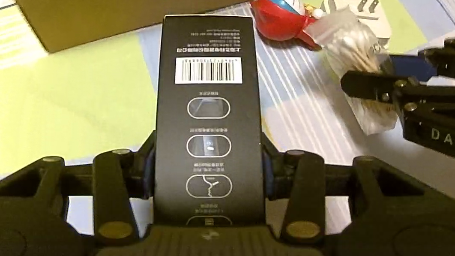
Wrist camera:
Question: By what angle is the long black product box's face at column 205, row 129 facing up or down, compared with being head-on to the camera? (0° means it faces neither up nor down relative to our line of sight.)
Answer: 15° up.

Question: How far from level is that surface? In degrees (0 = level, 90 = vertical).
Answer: 4°.

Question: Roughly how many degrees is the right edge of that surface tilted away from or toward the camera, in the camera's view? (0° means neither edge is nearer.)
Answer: 1° away from the camera.

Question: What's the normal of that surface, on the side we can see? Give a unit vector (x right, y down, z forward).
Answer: [0.08, -0.26, -0.96]

